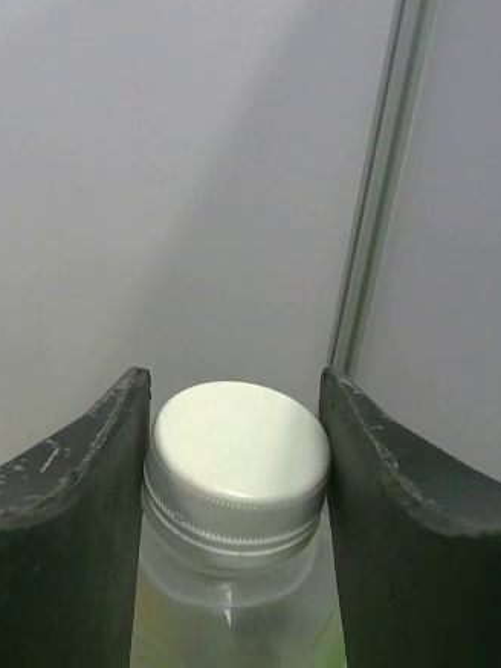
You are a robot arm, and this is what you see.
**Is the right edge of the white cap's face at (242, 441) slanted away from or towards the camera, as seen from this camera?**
Away from the camera

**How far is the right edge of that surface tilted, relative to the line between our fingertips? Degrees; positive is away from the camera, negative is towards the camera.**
8

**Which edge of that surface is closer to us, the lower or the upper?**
The lower edge

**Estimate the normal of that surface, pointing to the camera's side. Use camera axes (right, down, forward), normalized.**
[0.14, -0.84, -0.53]

